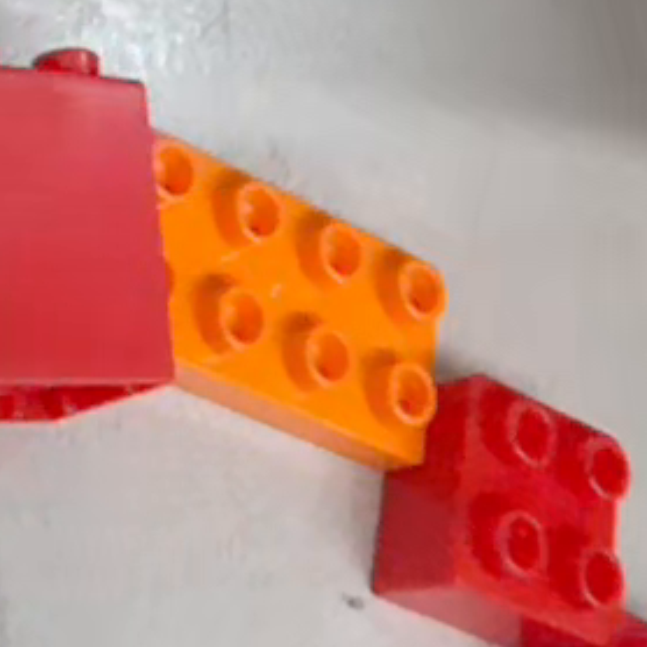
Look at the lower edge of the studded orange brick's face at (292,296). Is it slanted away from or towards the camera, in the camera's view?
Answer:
Towards.
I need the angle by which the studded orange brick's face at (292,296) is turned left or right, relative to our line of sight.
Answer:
Right by 39 degrees.
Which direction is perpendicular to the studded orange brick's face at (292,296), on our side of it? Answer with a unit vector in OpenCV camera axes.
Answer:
[0.63, -0.22, -0.75]
